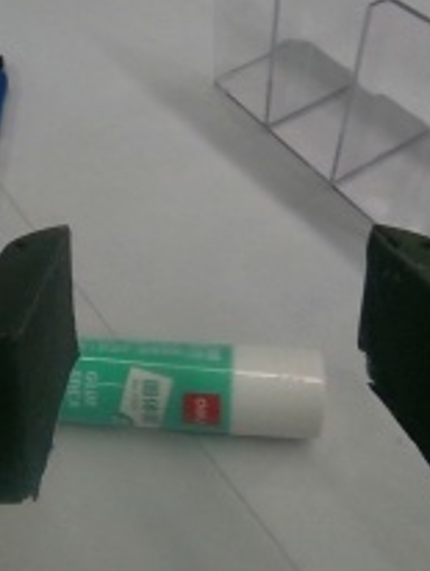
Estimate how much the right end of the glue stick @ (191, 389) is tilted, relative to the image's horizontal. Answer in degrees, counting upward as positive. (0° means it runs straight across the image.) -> -4
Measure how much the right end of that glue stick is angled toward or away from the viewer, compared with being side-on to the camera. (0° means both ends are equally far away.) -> Toward by 2 deg
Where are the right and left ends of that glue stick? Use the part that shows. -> (324, 398) and (62, 379)
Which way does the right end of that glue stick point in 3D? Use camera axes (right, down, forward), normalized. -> [1.00, 0.05, 0.00]
